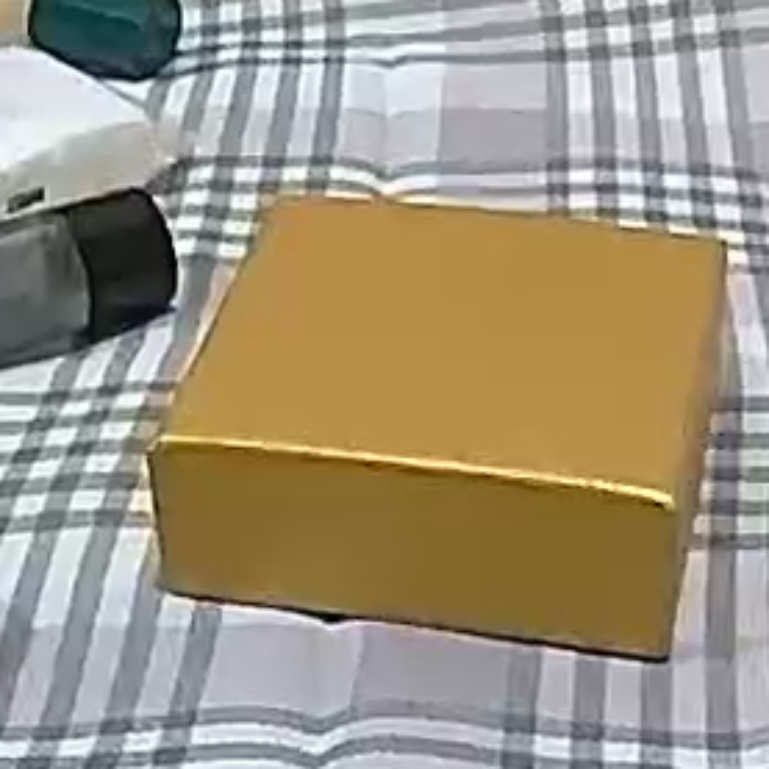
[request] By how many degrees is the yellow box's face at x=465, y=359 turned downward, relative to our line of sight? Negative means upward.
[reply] -55
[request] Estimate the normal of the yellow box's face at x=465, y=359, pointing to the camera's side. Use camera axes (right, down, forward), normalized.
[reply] (-0.02, -0.81, -0.59)
